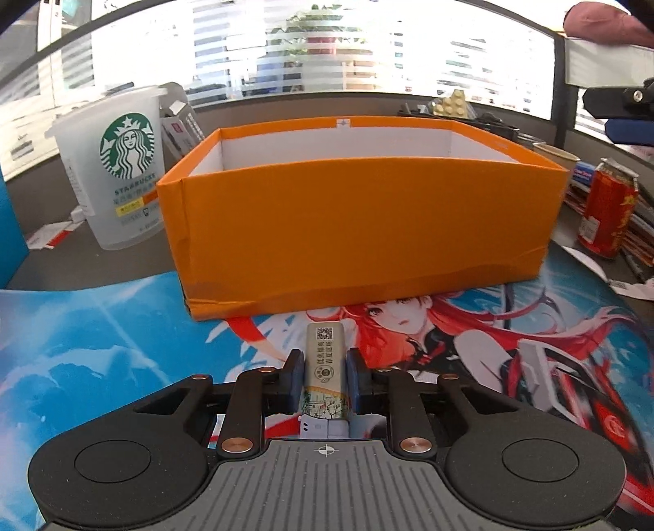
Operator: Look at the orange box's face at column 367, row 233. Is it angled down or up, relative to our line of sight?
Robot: down
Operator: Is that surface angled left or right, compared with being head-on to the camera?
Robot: right
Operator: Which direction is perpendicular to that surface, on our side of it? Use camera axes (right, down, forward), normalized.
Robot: [0.11, 0.54, -0.83]
